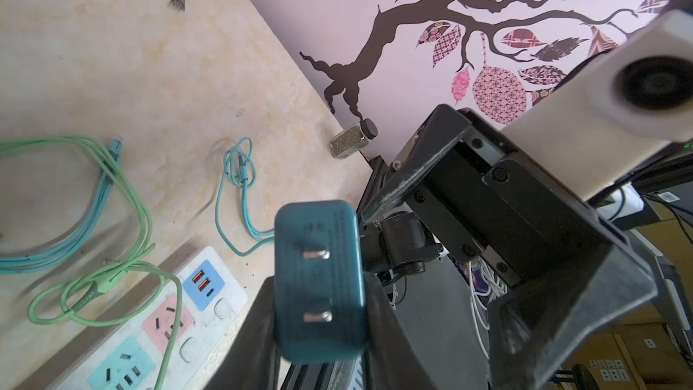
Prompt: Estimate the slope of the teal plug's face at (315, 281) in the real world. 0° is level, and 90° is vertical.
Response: 45 degrees

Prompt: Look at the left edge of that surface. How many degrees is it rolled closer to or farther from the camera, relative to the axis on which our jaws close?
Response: 1 degree closer

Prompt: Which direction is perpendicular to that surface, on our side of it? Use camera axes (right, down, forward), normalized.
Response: [0.13, -0.17, -0.98]

